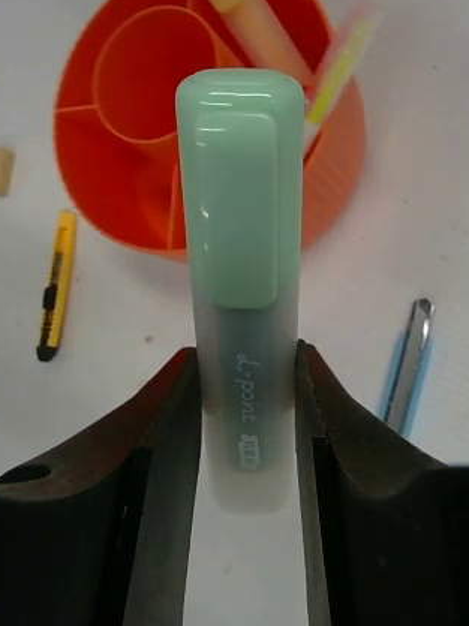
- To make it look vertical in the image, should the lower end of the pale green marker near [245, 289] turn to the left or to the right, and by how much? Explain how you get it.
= Ends: lower [248, 512]; upper [242, 69]
Result: Turn it 1° left
